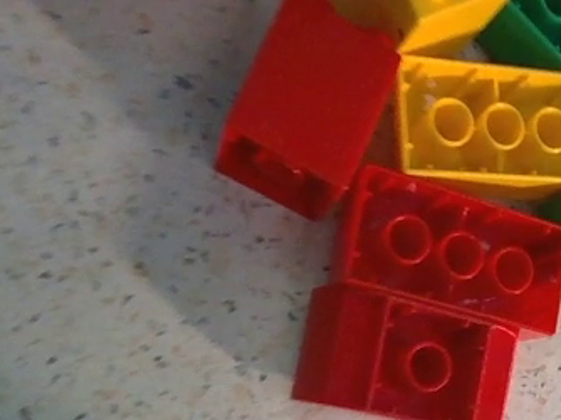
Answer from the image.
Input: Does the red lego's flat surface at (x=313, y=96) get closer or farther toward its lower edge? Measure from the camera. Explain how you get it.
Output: Normal (right, down, forward): (0.18, -0.26, -0.95)
Result: Closer
